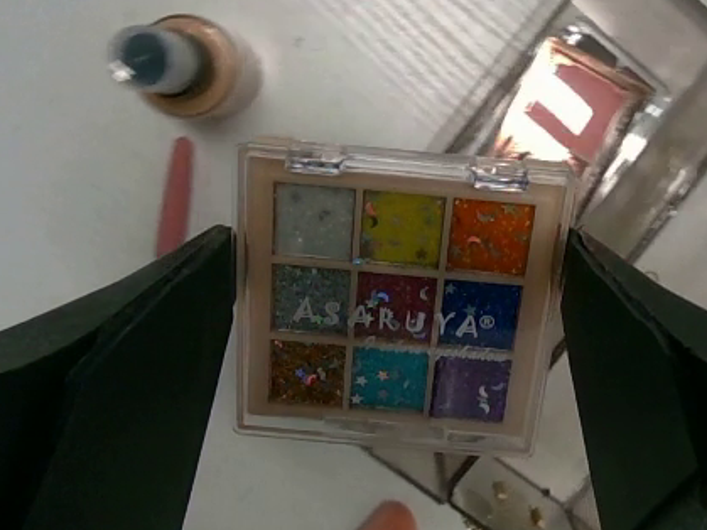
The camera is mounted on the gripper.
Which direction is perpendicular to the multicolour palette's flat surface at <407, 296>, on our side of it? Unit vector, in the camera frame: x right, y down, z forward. x=-0.09, y=0.40, z=-0.91
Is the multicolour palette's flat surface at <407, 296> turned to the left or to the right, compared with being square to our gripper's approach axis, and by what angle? To the right by 1 degree
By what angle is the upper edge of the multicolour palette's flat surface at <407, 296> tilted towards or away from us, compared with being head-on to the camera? Towards us by 27 degrees
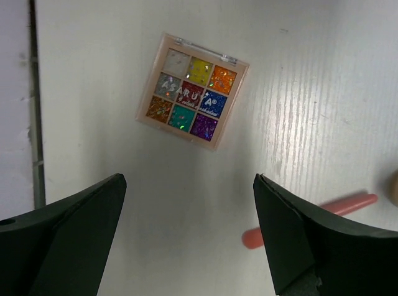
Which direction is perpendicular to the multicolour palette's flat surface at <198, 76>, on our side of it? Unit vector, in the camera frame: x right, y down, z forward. x=-0.15, y=0.10, z=-0.98
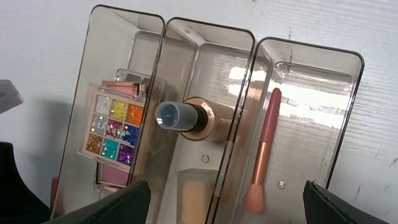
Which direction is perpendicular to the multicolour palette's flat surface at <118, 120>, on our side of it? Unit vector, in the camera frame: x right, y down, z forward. x=-0.44, y=-0.09, z=-0.89
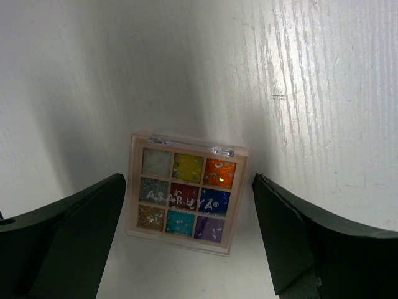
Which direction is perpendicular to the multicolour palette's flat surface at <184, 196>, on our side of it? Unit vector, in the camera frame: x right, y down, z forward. x=-0.12, y=0.25, z=-0.96
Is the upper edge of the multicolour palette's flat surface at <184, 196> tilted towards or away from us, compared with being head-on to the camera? Towards us
